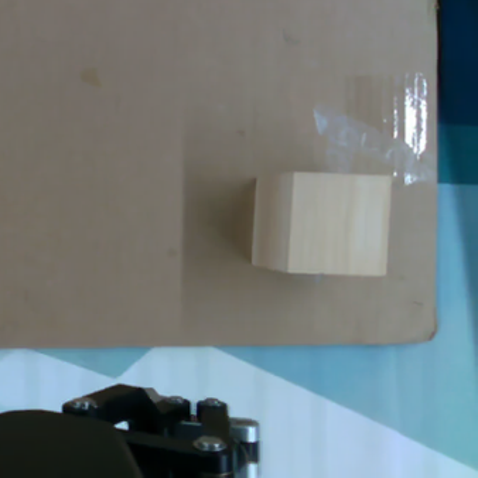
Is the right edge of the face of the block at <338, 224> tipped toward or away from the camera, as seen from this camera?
away

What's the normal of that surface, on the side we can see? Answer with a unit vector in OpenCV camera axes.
[0.33, 0.02, -0.94]

